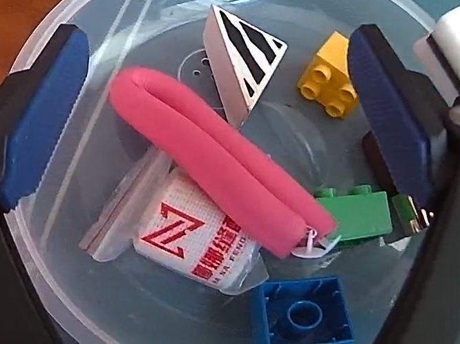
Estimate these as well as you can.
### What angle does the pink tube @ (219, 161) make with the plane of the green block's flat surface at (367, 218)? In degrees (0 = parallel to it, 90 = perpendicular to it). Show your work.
Ends: right (317, 246); left (128, 65)
Axis, left to right (right, down, forward): [0.65, 0.66, -0.38]
Other normal: [0.17, -0.30, -0.94]
Result: 16 degrees

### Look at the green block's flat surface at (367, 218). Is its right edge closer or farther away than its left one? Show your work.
Normal (right, down, forward): [0.17, -0.30, -0.94]
Result: farther away

